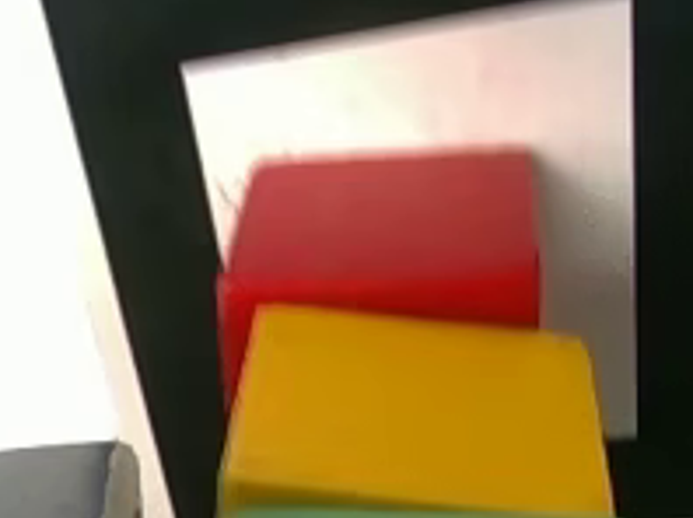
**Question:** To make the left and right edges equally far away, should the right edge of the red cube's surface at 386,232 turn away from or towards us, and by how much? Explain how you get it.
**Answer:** Normal (right, down, forward): (-0.05, -0.90, -0.43)
Result: Turn it 5° away from us.

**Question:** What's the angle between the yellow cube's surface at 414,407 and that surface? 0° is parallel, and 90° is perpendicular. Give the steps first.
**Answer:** Normal (right, down, forward): (0.05, -0.90, -0.43)
Other normal: (-0.05, -0.90, -0.43)
Result: 6°.

